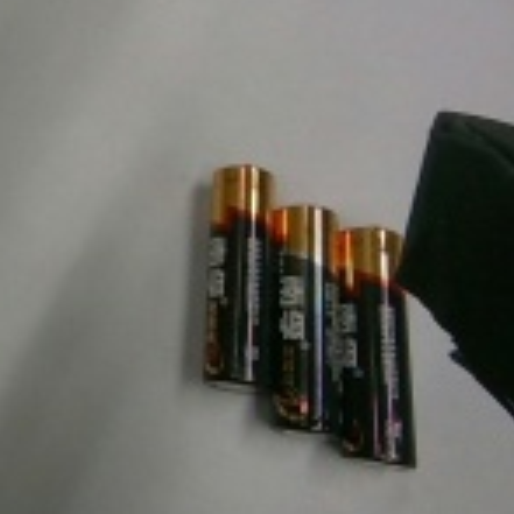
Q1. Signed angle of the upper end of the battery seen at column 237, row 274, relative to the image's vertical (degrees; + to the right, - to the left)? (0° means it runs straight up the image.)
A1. 3

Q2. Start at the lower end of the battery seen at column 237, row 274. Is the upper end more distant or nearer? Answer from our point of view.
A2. more distant

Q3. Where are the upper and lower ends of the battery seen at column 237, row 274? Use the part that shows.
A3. column 243, row 165 and column 230, row 388

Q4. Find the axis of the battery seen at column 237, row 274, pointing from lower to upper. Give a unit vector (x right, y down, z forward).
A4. x=0.07, y=-0.97, z=0.23

